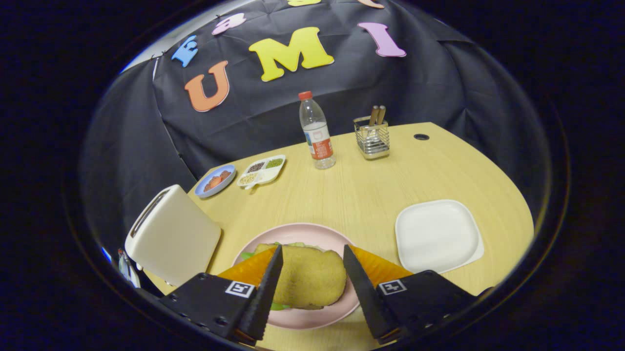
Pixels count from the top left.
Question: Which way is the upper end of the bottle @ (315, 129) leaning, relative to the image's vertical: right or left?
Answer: left

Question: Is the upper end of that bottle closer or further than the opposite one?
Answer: closer

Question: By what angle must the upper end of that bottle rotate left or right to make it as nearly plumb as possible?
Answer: turn it 3° left

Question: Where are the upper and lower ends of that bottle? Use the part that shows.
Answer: (304, 91) and (326, 168)

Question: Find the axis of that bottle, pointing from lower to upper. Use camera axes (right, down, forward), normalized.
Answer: x=-0.24, y=-0.86, z=-0.45

